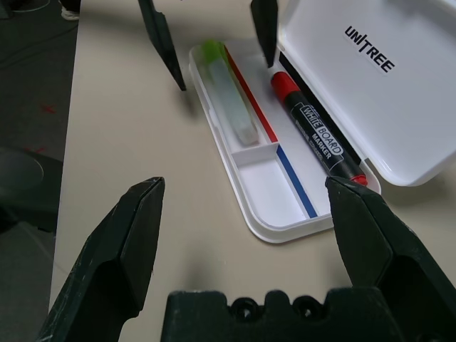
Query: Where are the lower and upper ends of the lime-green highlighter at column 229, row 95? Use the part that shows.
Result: column 250, row 145 and column 206, row 41
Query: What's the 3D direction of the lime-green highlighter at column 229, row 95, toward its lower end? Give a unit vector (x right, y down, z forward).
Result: x=0.29, y=0.84, z=-0.46
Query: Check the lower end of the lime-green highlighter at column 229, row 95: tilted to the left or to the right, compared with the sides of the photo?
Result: Right.
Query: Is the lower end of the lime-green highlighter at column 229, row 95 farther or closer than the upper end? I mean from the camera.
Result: Closer.
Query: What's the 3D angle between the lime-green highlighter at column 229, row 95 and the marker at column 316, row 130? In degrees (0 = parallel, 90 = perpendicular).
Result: 6 deg.
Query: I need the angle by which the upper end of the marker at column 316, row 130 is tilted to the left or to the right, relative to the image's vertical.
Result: Left by 34 deg.
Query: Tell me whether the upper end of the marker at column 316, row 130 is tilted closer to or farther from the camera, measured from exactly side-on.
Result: Farther.
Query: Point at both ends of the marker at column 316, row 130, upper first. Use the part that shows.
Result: column 276, row 72 and column 356, row 190
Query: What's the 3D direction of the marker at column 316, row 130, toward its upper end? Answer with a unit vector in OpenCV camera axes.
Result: x=-0.31, y=-0.78, z=0.54
